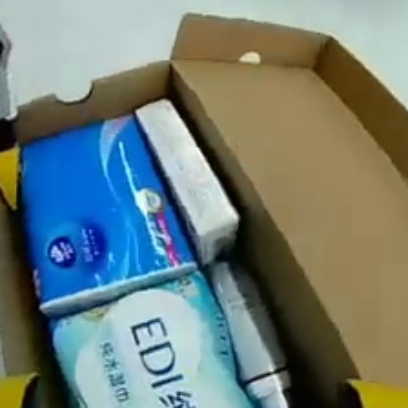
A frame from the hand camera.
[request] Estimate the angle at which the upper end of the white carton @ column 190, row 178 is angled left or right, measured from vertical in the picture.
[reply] 25 deg left
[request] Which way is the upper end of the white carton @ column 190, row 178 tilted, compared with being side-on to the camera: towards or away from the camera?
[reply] away
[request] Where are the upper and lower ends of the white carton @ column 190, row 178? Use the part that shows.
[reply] column 153, row 101 and column 226, row 256
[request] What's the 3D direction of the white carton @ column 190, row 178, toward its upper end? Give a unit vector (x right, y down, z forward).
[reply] [-0.37, -0.79, 0.49]
